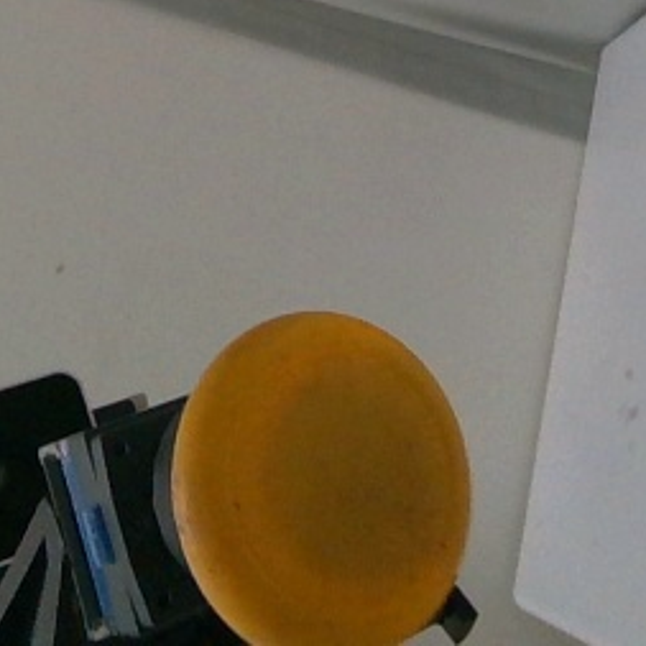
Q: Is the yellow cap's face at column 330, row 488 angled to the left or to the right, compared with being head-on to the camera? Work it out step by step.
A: Normal (right, down, forward): (0.33, -0.19, -0.92)
Result: right
